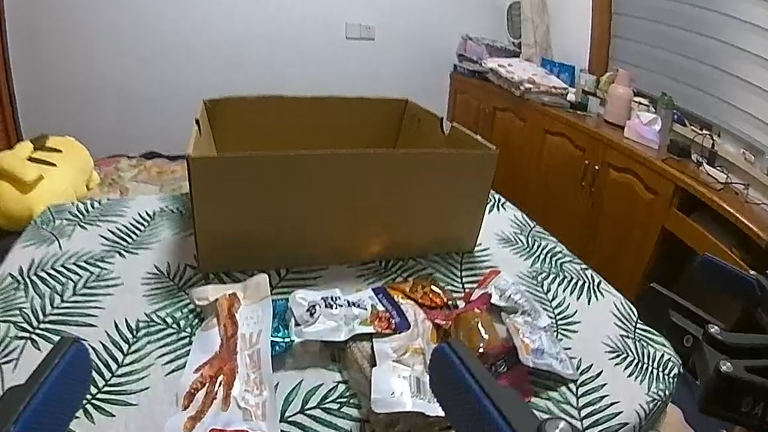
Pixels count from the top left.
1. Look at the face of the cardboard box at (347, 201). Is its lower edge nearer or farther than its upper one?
Farther
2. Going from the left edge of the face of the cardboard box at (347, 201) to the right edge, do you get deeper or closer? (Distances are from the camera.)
Deeper
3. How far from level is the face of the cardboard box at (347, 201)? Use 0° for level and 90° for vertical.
86°
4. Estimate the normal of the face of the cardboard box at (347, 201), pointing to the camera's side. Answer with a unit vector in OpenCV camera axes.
[0.34, 0.52, -0.78]
